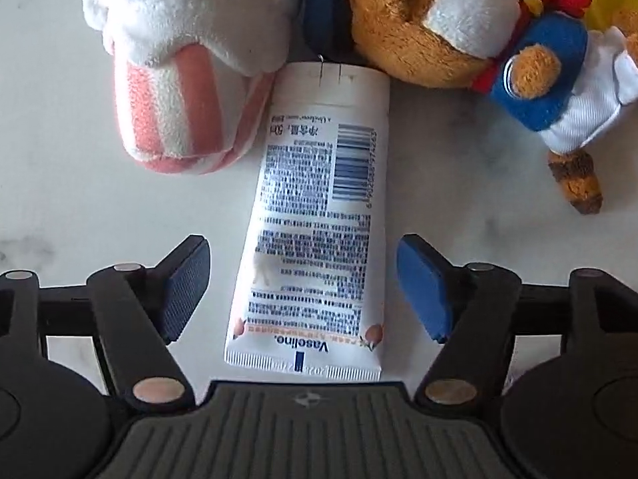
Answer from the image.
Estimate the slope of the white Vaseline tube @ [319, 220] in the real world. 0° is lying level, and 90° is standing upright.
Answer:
3°
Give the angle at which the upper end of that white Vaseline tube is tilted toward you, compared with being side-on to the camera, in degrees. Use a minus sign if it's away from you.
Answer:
-3
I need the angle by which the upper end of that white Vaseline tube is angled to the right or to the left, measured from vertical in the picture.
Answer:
right by 5°
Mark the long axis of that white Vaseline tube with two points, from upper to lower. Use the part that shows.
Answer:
[331, 63] and [305, 376]
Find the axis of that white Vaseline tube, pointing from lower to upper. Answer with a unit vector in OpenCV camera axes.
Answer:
[0.08, -1.00, 0.01]
